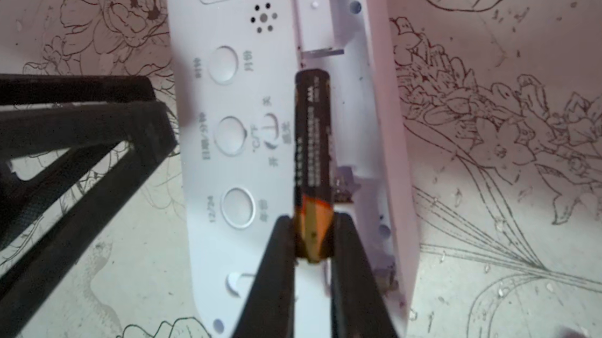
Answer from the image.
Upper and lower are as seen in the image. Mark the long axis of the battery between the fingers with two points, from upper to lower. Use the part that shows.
<313, 69> and <312, 263>
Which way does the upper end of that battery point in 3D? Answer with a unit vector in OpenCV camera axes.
x=0.01, y=-1.00, z=0.06
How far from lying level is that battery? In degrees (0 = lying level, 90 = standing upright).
20°.
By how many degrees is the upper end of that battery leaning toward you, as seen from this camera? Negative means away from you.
-5
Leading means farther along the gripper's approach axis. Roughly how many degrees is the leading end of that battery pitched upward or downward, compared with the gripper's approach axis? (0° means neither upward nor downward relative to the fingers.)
Up by 40°.
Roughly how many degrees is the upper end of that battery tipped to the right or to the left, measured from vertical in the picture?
0°.
